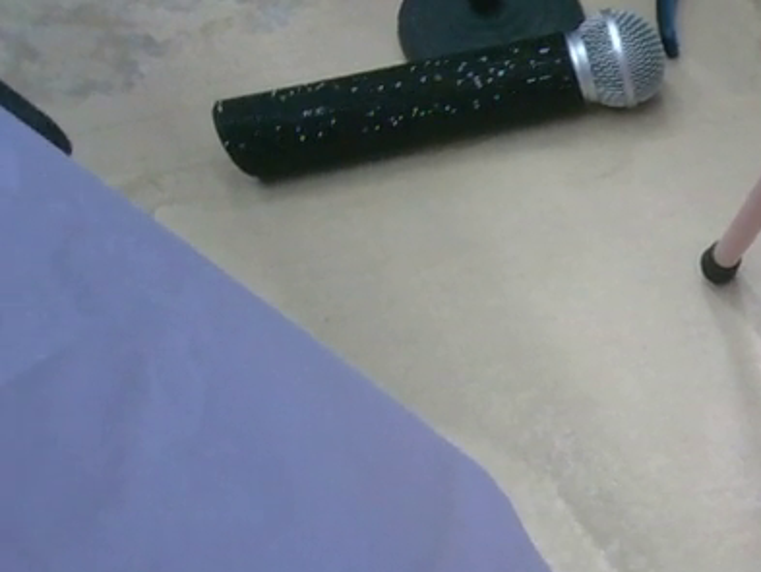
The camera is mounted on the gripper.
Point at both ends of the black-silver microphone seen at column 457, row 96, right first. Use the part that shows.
column 663, row 52 and column 224, row 147

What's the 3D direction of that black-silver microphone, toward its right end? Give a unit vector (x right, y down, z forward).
[0.92, -0.29, -0.26]

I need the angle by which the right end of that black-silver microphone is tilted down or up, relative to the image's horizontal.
up by 12 degrees

